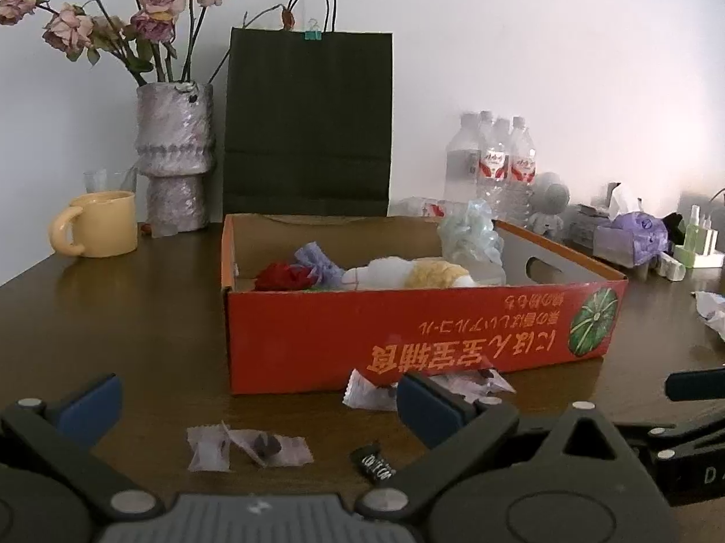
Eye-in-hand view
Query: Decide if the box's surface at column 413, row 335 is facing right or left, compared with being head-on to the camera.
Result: Right
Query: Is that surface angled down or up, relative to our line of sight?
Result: Down
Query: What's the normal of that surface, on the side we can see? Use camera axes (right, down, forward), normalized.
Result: x=0.28, y=0.36, z=-0.89
